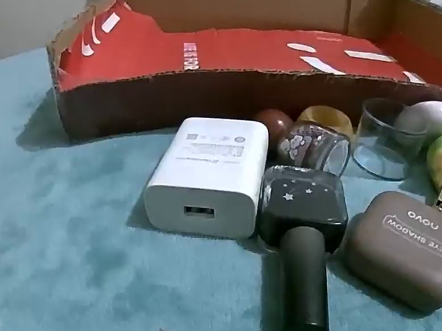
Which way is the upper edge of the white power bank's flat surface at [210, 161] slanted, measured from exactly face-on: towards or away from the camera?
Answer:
away from the camera
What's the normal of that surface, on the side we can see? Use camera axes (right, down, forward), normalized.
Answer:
x=-0.01, y=-0.81, z=-0.59
